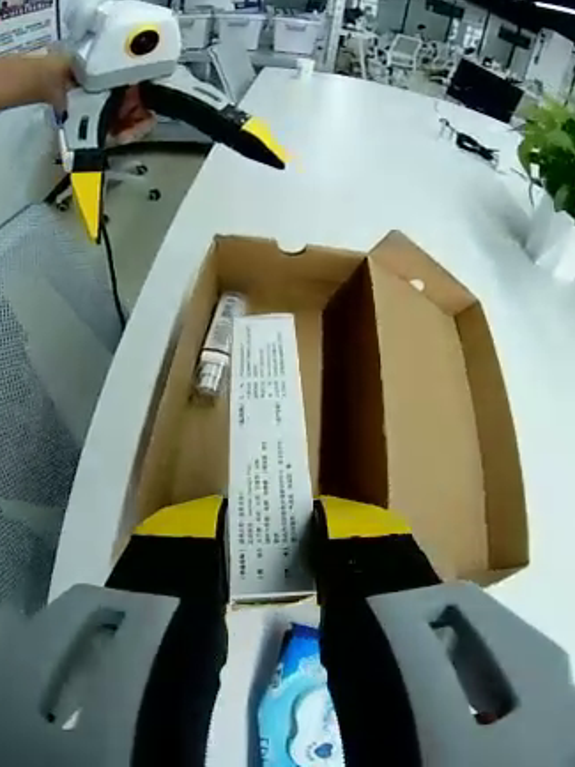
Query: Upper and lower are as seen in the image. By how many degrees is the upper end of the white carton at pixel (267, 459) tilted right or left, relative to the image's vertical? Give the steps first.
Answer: Ends: upper (262, 315); lower (272, 601)
Result: 2° left
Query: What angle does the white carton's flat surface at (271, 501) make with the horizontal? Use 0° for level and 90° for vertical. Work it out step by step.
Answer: Normal (right, down, forward): x=0.01, y=-0.63, z=-0.78
Up: x=0.12, y=-0.51, z=-0.85
Result: 10°
